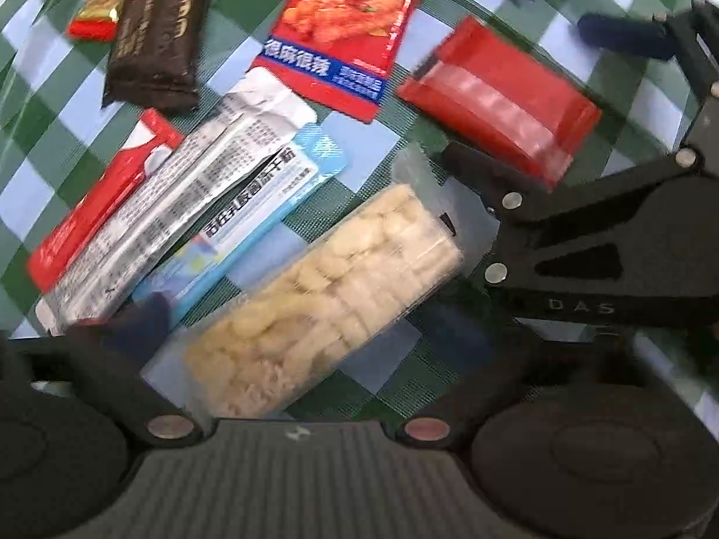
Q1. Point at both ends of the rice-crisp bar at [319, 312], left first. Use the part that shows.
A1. [199, 402] and [435, 214]

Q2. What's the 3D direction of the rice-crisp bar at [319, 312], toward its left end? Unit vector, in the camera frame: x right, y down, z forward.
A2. [-0.77, 0.64, -0.06]

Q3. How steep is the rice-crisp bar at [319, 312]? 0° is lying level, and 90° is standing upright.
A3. 1°

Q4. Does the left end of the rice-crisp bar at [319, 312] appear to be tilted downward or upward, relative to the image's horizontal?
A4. down

